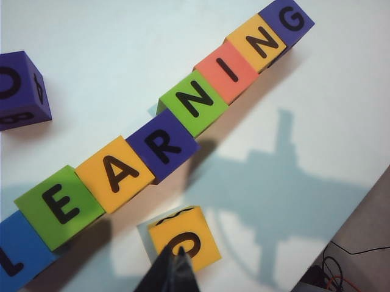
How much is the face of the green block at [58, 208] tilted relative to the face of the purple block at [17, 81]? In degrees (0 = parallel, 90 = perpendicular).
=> 7 degrees.
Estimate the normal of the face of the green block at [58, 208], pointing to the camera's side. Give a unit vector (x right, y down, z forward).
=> x=0.05, y=-0.13, z=-0.99
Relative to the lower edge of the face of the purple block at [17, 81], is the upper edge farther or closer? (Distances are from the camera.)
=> Farther.
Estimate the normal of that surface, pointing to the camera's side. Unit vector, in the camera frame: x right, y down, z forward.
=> x=0.16, y=-0.17, z=-0.97
